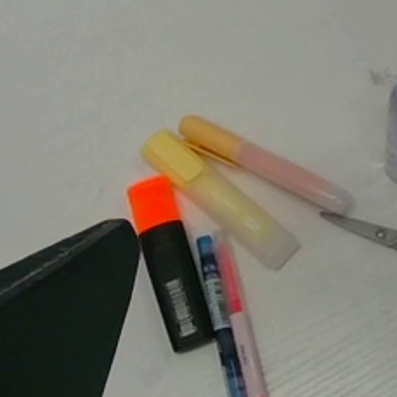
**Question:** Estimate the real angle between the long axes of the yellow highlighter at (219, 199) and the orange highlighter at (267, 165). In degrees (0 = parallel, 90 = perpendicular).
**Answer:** 15°

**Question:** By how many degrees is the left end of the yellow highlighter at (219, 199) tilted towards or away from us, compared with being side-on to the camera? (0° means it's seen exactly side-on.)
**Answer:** away from us by 15°

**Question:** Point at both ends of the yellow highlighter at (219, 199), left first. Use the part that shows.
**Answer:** (150, 136) and (287, 260)

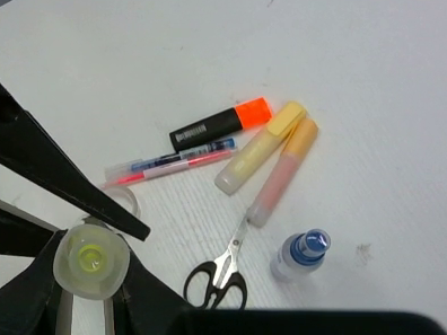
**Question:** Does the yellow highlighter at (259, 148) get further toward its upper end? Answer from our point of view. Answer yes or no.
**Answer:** yes

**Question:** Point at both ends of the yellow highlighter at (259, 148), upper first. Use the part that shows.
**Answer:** (300, 105) and (221, 189)

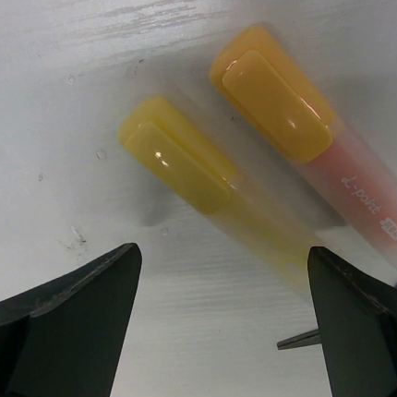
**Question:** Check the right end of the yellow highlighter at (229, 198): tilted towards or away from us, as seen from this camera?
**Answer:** away from us

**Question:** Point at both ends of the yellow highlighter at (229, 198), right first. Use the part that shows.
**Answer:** (326, 281) and (131, 114)

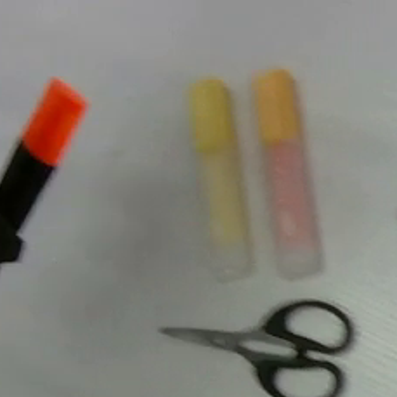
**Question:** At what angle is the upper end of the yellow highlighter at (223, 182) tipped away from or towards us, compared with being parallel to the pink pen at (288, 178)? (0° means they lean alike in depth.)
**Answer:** away from us by 4°

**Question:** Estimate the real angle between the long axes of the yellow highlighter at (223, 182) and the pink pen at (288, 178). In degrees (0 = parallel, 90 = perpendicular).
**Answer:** 4°

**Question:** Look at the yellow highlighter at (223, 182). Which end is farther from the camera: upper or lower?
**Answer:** the upper end

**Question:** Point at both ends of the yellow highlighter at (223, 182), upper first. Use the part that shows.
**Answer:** (207, 79) and (237, 277)

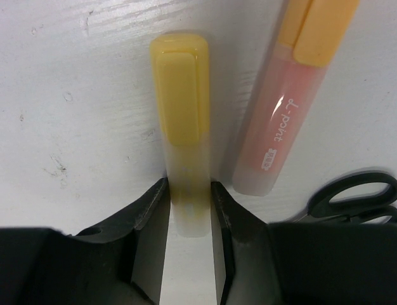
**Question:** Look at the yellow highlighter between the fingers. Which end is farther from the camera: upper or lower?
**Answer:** the lower end

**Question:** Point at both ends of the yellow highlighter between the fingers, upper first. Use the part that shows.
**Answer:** (176, 33) and (195, 236)

